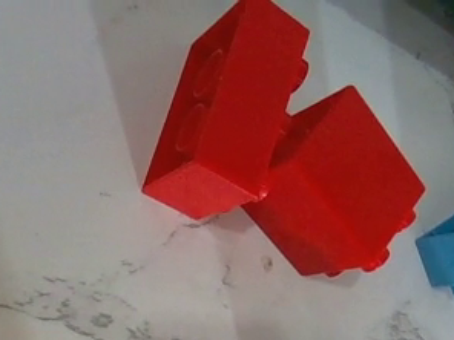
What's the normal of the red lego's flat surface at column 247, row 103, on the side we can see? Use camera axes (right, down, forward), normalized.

x=0.47, y=-0.25, z=-0.85

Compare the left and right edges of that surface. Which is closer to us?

Left.

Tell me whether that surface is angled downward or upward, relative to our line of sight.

Up.

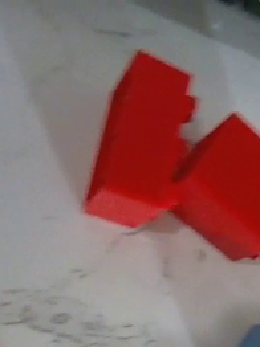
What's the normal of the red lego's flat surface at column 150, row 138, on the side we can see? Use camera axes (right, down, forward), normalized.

x=0.23, y=-0.30, z=-0.92

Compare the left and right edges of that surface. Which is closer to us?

Left.

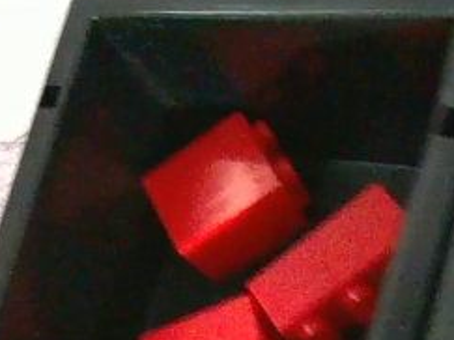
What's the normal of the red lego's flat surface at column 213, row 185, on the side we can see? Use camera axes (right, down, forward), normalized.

x=-0.31, y=-0.41, z=-0.86

